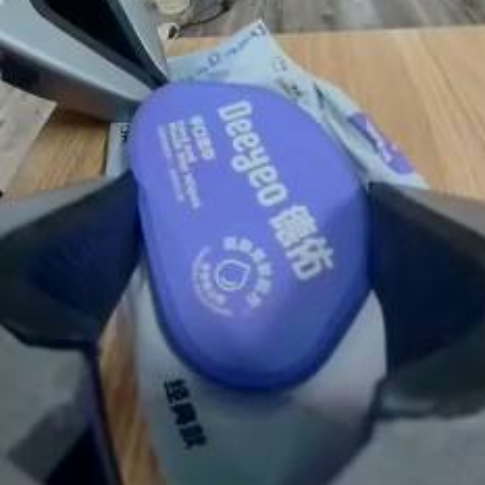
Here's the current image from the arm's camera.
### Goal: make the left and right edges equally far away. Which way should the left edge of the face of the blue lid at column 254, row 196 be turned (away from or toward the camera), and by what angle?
Turn it 1 degree toward the camera.

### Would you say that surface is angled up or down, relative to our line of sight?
Up.

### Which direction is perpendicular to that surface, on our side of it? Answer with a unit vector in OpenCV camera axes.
x=-0.05, y=-0.24, z=-0.97

